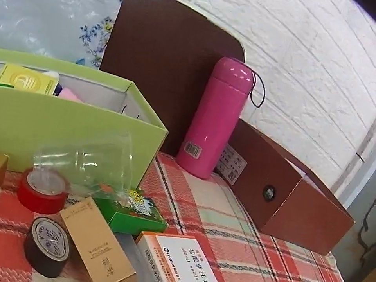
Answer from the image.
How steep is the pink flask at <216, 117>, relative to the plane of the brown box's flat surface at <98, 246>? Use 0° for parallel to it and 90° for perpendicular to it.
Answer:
57 degrees
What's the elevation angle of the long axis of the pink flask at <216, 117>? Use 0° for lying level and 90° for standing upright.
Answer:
82 degrees
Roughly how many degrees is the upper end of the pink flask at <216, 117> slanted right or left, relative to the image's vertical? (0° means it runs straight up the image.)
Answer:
right by 22 degrees
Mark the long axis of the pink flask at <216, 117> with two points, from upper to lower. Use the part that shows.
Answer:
<238, 60> and <191, 174>
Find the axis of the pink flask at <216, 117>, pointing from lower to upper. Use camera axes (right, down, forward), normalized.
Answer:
x=0.40, y=-0.89, z=-0.21
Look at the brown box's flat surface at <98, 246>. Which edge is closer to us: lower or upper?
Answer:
the lower edge
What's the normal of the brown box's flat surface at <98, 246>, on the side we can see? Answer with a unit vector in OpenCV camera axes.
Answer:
x=0.04, y=-0.77, z=-0.64
